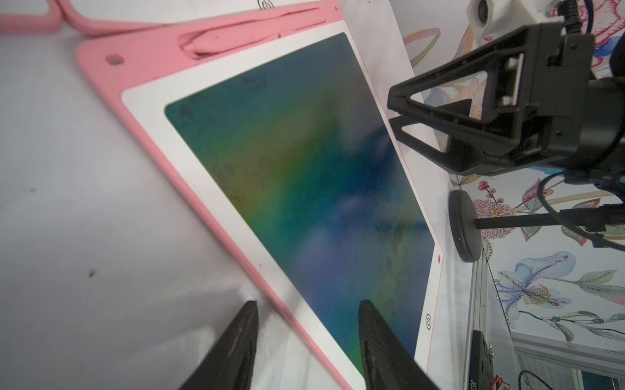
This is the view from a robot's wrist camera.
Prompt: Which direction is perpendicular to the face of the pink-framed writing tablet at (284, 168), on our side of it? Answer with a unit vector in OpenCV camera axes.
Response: (0.70, -0.16, -0.69)

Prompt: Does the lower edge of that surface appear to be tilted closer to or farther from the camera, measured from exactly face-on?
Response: closer to the camera

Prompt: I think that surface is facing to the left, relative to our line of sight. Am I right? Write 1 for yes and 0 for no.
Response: 0

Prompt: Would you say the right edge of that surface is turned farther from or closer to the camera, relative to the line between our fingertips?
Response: farther from the camera

